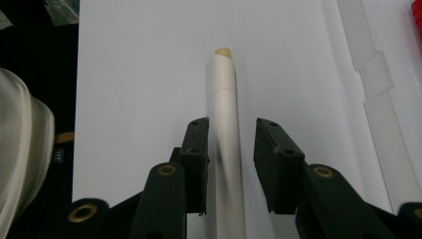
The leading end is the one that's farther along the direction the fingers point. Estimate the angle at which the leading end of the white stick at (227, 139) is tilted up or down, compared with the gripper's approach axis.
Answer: 56 deg up
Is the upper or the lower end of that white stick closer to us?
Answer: the lower end
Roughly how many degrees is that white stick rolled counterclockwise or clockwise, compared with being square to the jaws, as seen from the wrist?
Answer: 2 deg counterclockwise
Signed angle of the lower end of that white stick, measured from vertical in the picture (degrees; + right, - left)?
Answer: 3
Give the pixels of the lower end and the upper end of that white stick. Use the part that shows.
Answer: (232, 238) and (222, 48)
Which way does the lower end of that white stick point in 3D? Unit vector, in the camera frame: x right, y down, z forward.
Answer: [0.03, 0.95, -0.30]
